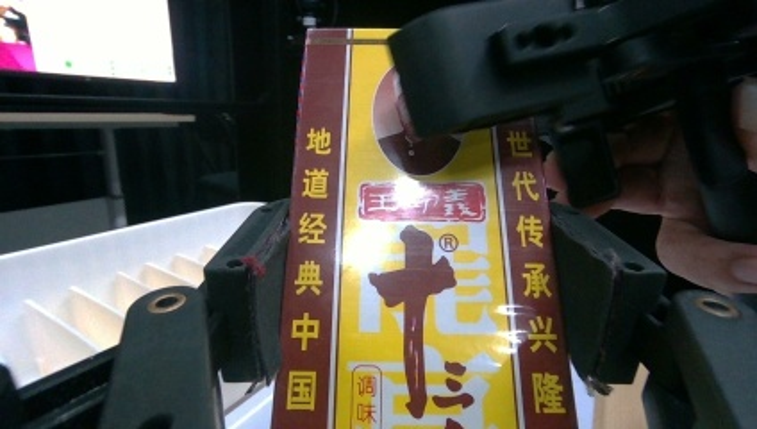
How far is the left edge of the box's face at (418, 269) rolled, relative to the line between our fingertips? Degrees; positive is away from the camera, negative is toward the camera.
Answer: 1
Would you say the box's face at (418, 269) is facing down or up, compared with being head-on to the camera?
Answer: Up.
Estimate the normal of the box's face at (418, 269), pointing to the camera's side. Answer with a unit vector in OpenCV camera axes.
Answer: x=-0.01, y=-0.31, z=-0.95
